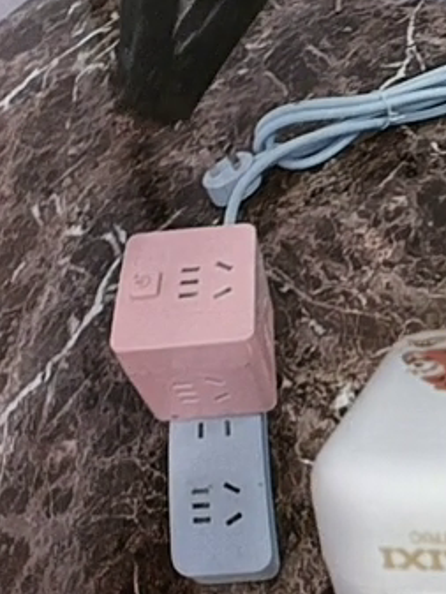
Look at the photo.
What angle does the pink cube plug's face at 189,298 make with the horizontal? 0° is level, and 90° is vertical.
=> 1 degree
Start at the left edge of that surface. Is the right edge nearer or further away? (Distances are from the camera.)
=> nearer
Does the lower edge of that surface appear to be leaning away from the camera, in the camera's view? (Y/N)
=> N
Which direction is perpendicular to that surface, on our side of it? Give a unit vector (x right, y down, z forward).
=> (-0.20, -0.59, -0.78)
